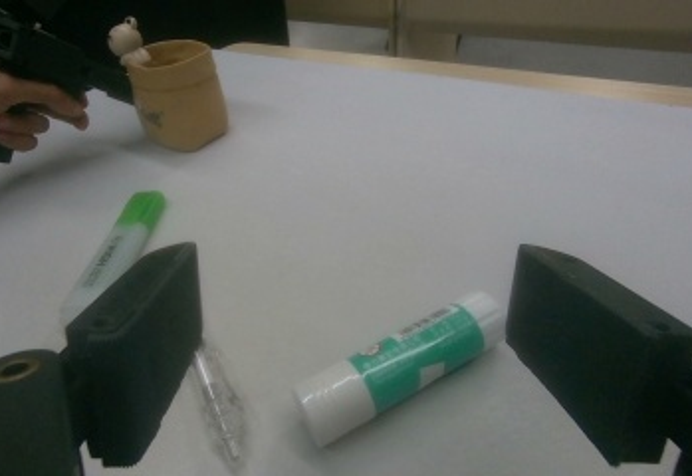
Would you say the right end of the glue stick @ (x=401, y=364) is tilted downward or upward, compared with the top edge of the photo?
upward
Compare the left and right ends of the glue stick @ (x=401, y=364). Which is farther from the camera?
the right end
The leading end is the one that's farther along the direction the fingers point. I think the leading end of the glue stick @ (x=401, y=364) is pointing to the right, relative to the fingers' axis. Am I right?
yes
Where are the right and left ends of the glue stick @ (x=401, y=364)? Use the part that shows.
(x=499, y=309) and (x=304, y=419)
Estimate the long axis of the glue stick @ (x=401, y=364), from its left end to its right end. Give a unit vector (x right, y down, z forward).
x=0.86, y=-0.39, z=0.33
